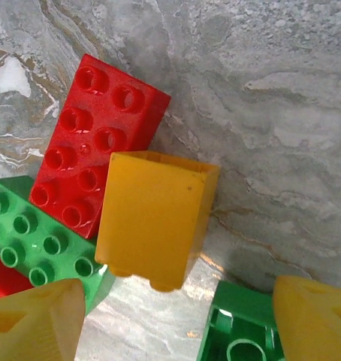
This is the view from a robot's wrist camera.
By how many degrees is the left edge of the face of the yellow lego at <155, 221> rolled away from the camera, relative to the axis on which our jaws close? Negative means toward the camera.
15

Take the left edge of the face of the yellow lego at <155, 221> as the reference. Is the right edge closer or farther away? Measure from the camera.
Closer

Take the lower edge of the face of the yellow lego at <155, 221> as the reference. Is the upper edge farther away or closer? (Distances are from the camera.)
Closer

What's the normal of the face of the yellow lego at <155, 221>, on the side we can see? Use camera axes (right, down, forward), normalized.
x=-0.29, y=0.11, z=-0.95

